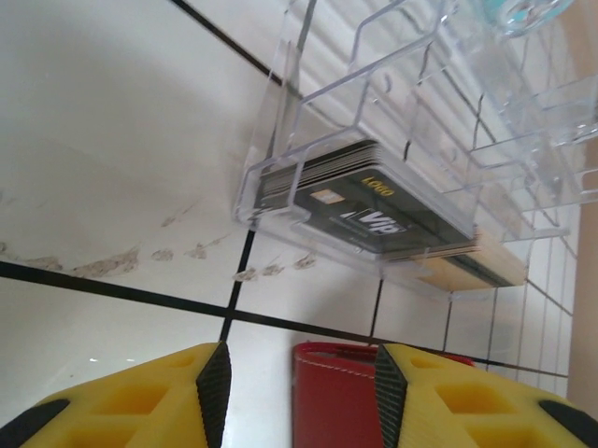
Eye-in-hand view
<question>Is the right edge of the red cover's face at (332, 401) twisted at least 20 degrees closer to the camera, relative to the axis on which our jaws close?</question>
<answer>yes</answer>
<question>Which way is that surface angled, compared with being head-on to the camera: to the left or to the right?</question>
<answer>left</answer>
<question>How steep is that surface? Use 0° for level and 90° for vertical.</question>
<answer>86 degrees</answer>
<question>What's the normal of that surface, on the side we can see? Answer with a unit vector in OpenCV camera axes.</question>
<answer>[-0.67, 0.01, -0.74]</answer>
